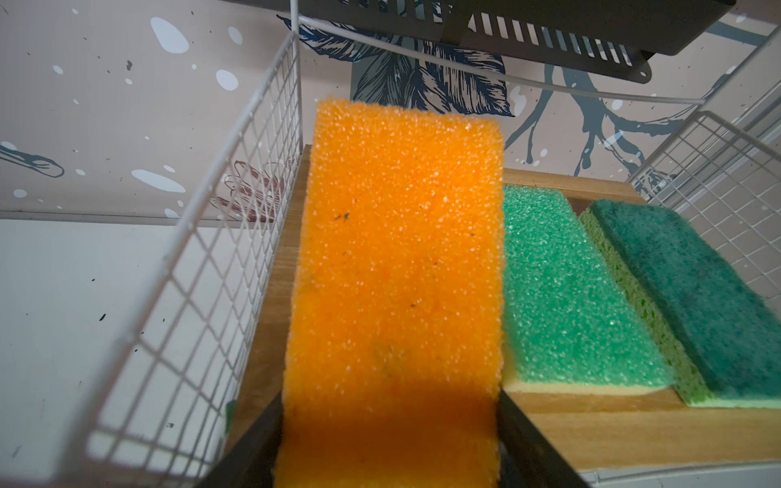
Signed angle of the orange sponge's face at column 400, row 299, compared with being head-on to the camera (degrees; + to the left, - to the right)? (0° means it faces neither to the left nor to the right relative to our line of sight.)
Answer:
-9
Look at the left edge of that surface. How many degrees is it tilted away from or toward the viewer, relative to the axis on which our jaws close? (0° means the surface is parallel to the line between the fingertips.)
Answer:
Toward by 6°.
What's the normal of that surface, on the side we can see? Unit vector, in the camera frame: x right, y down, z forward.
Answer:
x=0.12, y=-0.16, z=-0.98
